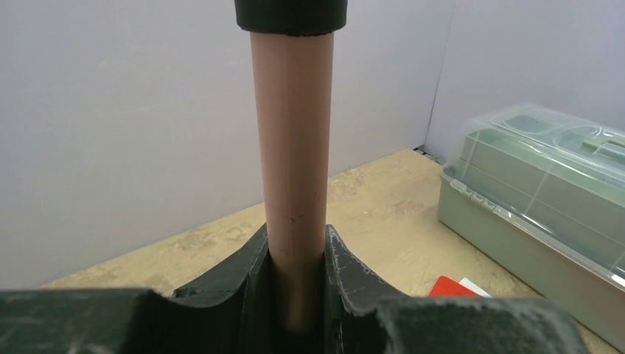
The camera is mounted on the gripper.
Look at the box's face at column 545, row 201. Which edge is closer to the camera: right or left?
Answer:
The right edge.
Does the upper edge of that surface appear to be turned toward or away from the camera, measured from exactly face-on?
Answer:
Toward.
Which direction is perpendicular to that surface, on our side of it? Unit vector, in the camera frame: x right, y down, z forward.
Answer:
x=-0.85, y=0.21, z=-0.48
